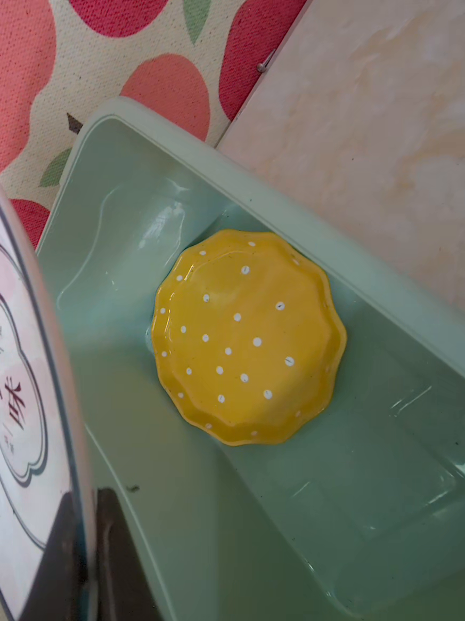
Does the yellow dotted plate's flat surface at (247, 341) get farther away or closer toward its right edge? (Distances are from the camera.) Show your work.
Normal (right, down, forward): x=-0.50, y=-0.01, z=-0.86
Result: closer
